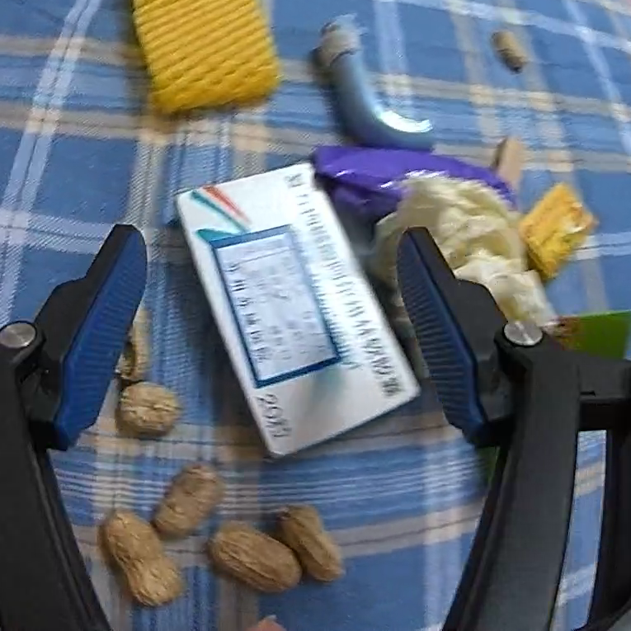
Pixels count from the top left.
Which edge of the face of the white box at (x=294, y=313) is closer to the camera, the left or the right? Left.
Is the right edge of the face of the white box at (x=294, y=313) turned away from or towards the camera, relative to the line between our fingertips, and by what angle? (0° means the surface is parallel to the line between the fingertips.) Away by 10 deg.
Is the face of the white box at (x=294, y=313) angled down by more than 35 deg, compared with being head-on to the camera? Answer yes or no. No.
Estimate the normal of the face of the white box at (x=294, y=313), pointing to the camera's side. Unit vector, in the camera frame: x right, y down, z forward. (0.25, -0.24, -0.94)
